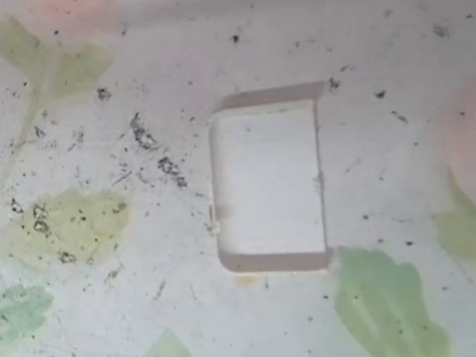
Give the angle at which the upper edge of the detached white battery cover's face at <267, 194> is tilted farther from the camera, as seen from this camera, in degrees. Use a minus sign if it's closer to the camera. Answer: 0
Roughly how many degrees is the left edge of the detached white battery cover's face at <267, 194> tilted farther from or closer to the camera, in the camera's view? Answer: 0 degrees
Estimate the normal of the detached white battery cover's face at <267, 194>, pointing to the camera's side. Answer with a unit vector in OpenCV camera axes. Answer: x=-0.03, y=-0.03, z=-1.00
